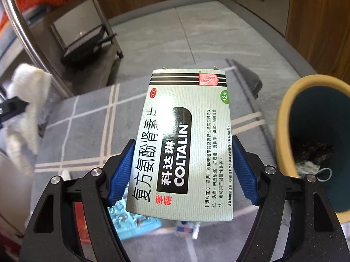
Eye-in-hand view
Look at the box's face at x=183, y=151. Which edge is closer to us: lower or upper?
The lower edge
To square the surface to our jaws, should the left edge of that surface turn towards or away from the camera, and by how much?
Turn it 3° towards the camera
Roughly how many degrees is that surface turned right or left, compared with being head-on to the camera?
3° left
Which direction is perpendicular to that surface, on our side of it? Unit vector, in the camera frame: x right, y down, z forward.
x=-0.09, y=-0.40, z=-0.91
